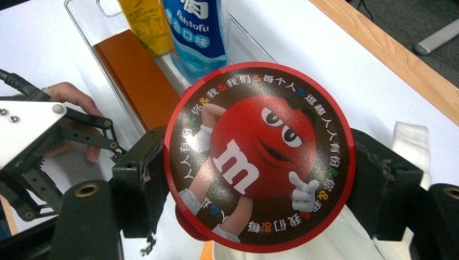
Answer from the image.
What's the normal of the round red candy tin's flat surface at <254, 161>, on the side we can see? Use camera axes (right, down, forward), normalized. [-0.03, -0.17, -0.99]
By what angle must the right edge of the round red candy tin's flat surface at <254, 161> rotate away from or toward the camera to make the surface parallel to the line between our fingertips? Turn it away from the camera by 2°
